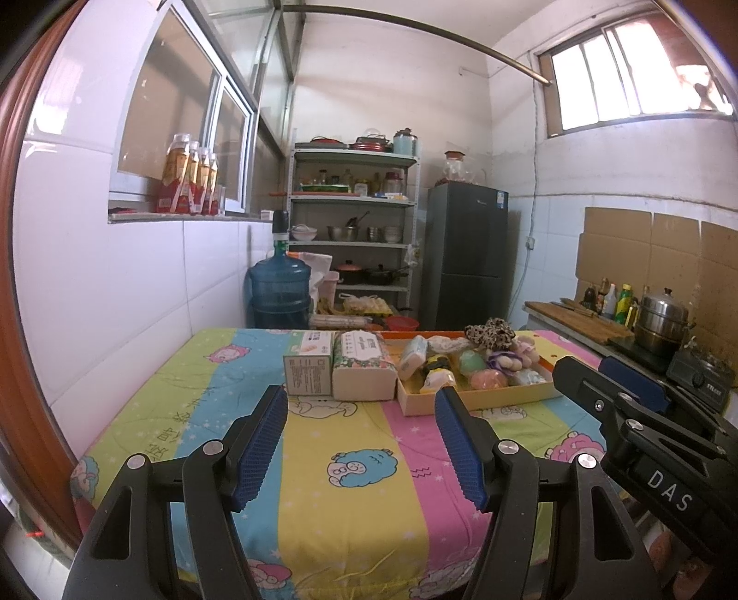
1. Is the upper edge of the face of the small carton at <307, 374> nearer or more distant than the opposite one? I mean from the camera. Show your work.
Normal (right, down, forward): (0.11, 0.25, -0.96)
Result: nearer
